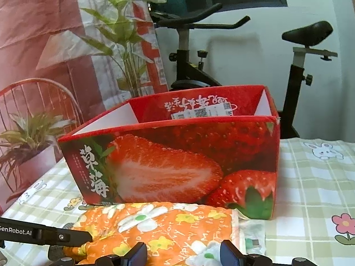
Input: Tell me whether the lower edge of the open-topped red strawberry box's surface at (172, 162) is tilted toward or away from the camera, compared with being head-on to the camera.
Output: away
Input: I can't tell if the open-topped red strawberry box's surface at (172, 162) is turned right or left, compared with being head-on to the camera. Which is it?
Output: left
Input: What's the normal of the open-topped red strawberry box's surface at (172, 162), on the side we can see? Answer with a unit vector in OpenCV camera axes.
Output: x=-0.33, y=0.37, z=-0.87
